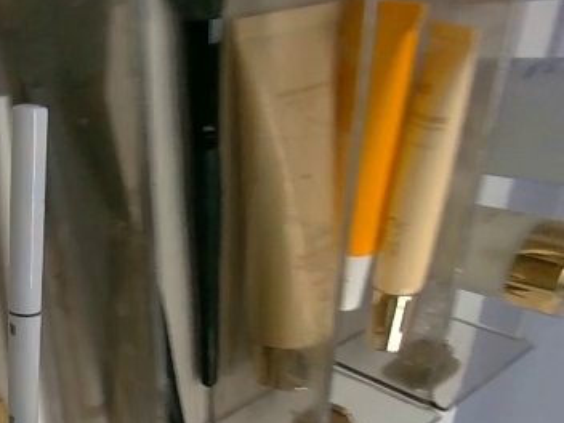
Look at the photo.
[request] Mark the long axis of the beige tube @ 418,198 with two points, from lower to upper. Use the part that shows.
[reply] 384,350 and 459,19
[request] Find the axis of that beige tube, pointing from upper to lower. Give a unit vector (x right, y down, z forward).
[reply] [-0.04, 0.93, 0.37]
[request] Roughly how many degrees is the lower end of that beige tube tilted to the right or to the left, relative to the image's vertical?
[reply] left by 13 deg
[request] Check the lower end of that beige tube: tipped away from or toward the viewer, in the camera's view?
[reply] away
